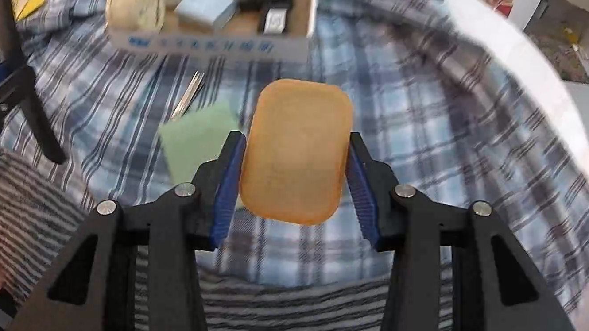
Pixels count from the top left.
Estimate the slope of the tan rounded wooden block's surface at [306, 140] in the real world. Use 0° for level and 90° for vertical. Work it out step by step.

Normal (right, down, forward): x=-0.07, y=-0.06, z=-1.00
Up: x=0.01, y=-0.34, z=-0.94
Result: 17°

